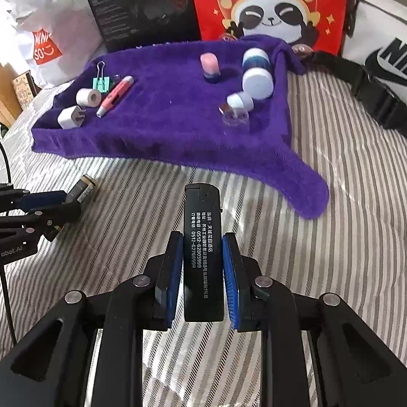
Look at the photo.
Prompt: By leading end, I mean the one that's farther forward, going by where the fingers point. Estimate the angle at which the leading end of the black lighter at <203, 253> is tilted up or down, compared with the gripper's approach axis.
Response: 47° up

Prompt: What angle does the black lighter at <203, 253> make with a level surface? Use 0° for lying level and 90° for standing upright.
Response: 5°

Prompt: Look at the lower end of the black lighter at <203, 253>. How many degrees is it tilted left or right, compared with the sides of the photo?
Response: 1° right

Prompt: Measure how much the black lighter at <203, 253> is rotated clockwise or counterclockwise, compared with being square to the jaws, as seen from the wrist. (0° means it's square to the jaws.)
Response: 1° counterclockwise

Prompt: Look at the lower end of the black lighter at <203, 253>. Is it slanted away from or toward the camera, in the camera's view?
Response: toward the camera

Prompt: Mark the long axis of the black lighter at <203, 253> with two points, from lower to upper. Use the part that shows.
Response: <203, 322> and <202, 182>

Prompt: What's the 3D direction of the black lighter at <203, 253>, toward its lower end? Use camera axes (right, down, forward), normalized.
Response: (0.01, 0.92, -0.38)

